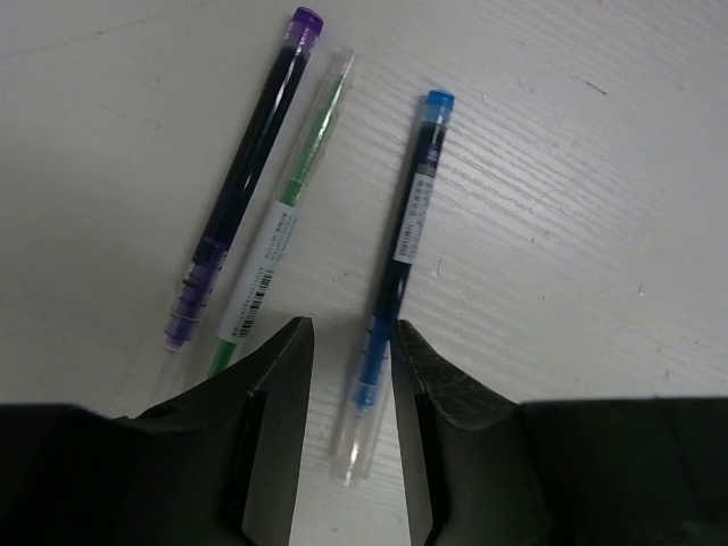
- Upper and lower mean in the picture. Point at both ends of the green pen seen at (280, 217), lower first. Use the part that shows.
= (214, 378) and (350, 50)
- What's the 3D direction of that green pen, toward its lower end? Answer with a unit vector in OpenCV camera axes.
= [-0.39, 0.92, 0.03]
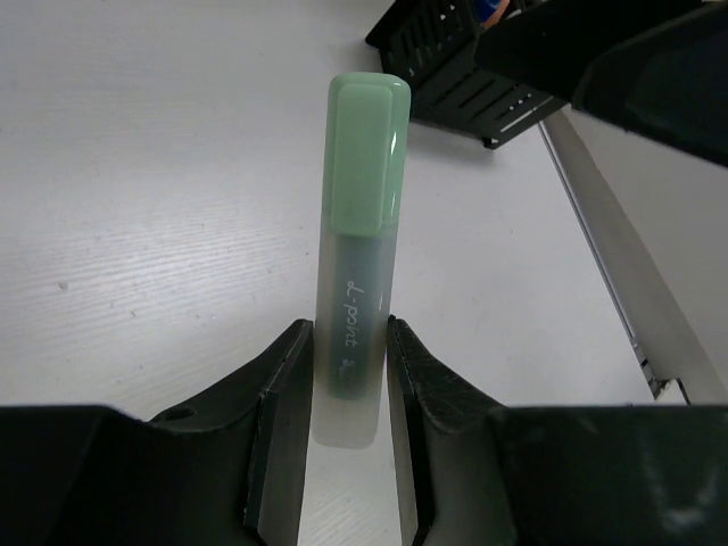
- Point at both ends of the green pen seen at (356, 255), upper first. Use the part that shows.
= (369, 73) and (343, 430)
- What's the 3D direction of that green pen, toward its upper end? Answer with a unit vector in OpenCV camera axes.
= [0.08, -0.97, -0.24]
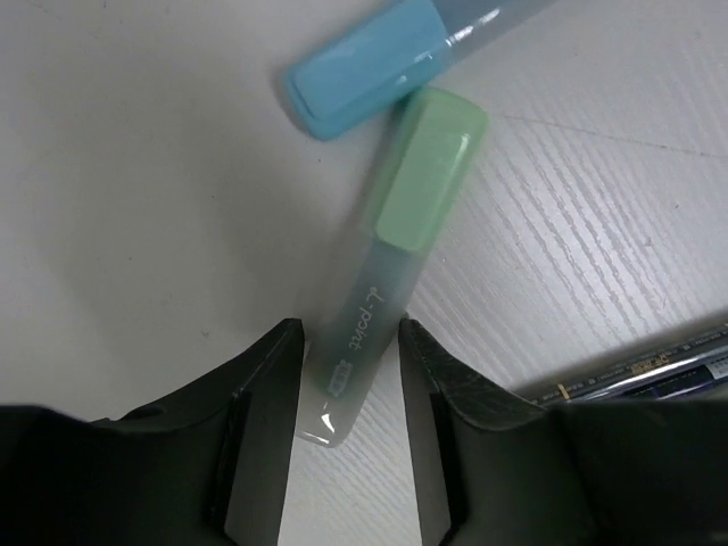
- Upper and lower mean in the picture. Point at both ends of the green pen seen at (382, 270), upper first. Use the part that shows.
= (457, 96) and (309, 440)
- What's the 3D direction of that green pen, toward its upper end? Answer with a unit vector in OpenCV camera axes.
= [0.37, -0.89, -0.25]
